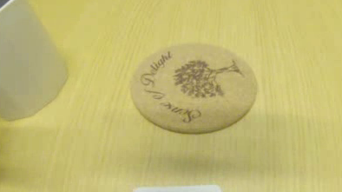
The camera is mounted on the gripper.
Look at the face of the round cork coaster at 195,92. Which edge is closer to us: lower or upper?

the lower edge

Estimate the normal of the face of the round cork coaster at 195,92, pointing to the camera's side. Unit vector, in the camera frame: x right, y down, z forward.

(-0.07, -0.62, -0.78)

